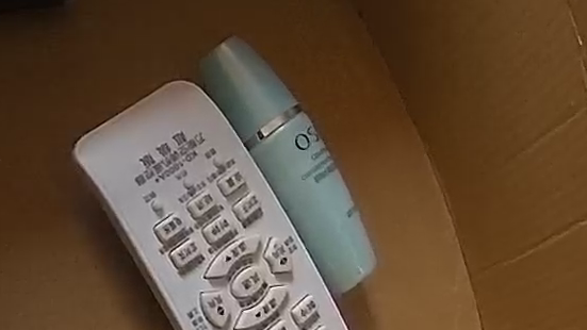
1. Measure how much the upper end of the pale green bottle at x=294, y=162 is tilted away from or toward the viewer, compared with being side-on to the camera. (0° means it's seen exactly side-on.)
1° away from the viewer
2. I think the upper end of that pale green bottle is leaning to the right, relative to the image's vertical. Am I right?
nope
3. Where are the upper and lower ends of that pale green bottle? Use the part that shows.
x=218, y=45 and x=360, y=283
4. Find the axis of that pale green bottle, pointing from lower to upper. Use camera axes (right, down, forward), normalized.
x=-0.56, y=-0.83, z=0.02
